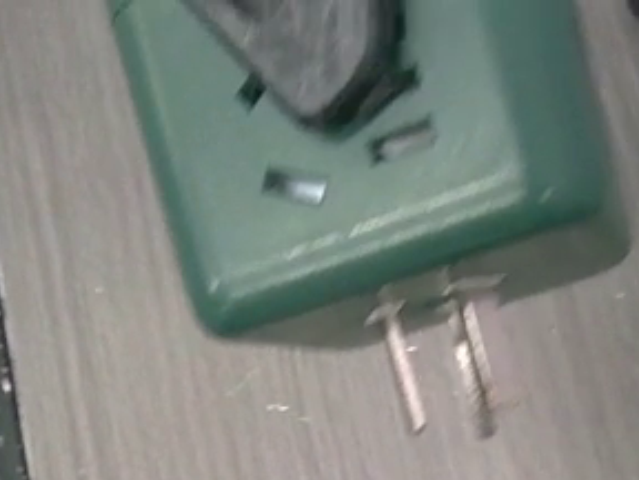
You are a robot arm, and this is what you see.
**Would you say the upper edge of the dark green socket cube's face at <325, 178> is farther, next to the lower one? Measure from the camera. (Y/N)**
Y

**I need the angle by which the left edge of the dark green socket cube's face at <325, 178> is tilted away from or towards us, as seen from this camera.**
Away from us by 23°

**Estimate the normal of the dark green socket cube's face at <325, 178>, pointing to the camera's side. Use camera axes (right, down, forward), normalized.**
x=-0.39, y=-0.14, z=-0.91

